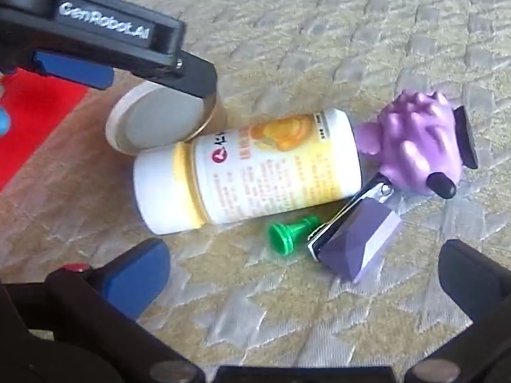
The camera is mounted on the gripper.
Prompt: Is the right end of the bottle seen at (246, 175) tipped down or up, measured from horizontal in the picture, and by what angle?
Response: up by 13°

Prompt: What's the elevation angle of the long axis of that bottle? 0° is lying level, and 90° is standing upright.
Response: 0°

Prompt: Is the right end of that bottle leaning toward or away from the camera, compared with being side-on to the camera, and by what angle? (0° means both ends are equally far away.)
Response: toward by 8°

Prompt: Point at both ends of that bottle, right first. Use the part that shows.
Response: (357, 149) and (136, 200)

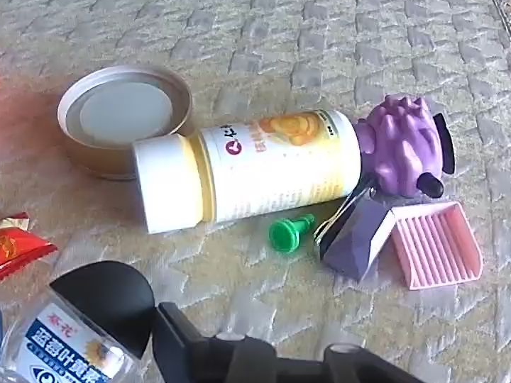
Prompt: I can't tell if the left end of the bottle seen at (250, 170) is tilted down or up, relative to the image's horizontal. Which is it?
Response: down

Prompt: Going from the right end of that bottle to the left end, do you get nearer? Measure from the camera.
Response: yes

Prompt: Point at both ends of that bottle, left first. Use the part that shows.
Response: (139, 192) and (359, 148)

